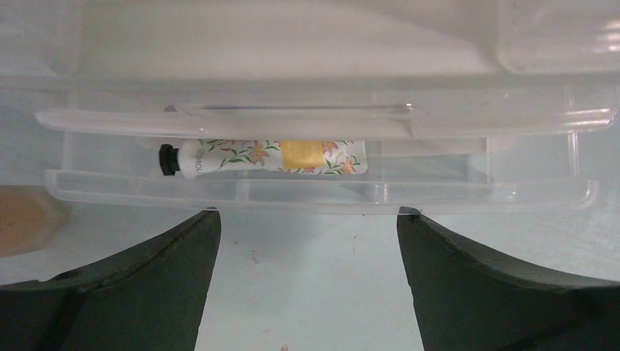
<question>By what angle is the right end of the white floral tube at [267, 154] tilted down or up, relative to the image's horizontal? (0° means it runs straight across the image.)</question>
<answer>0°.</answer>
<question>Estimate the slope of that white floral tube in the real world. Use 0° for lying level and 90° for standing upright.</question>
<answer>6°.</answer>
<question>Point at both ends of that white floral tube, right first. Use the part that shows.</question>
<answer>[366, 155] and [159, 154]</answer>
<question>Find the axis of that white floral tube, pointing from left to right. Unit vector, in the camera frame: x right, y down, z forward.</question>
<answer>[1.00, 0.00, 0.04]</answer>
